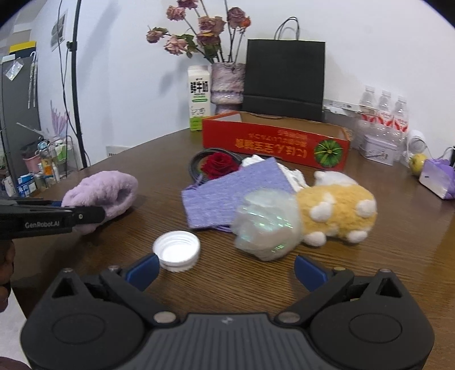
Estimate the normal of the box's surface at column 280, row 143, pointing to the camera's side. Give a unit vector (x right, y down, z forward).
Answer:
x=-0.42, y=0.43, z=-0.80
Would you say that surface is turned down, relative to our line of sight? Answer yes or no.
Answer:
yes
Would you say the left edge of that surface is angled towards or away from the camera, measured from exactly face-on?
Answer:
away from the camera
